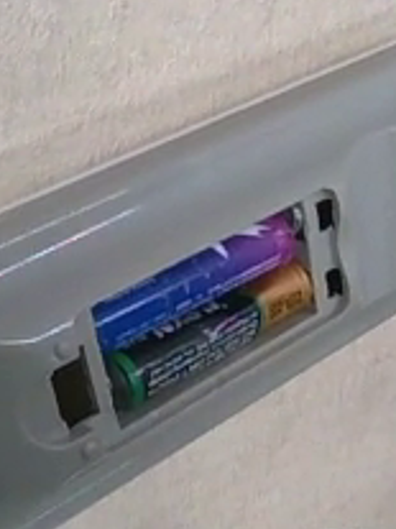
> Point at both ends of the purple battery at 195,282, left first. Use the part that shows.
94,333 and 298,231
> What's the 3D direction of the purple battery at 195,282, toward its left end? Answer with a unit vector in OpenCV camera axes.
x=-0.74, y=0.35, z=-0.58
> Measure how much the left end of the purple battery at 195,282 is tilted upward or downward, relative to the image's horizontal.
26° downward
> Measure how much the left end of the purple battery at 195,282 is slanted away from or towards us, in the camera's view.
35° towards us
